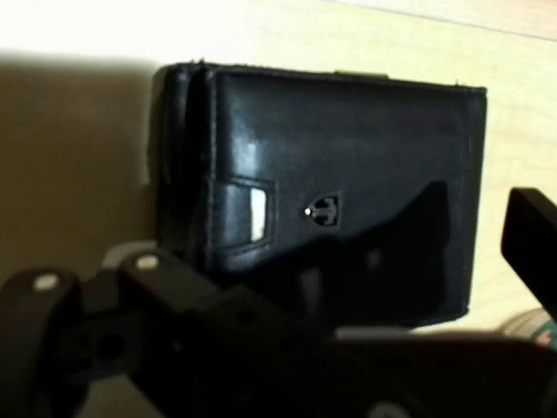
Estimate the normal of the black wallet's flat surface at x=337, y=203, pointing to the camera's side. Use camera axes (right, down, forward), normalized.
(0.51, 0.21, -0.83)
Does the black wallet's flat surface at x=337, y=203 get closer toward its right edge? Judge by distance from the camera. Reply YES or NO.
NO
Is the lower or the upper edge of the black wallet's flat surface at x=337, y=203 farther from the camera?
The lower edge.
